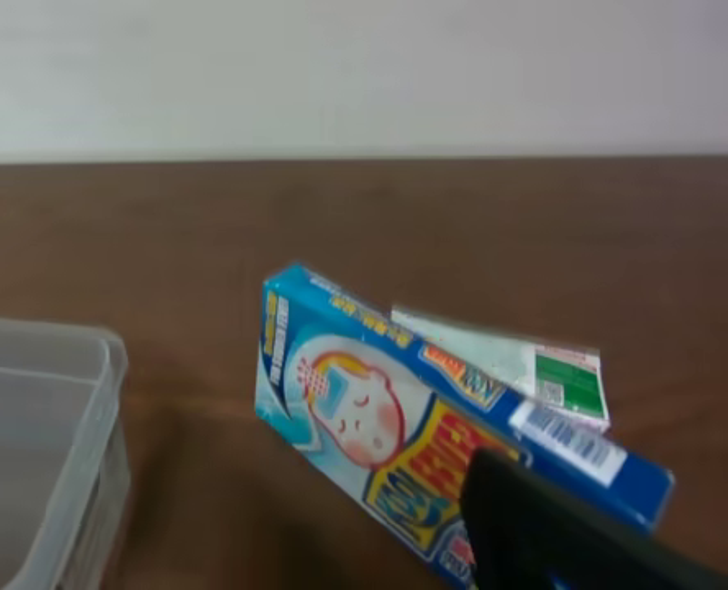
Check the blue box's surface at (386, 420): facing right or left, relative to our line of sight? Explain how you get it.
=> Normal (right, down, forward): [-0.58, 0.35, -0.73]
Result: Left
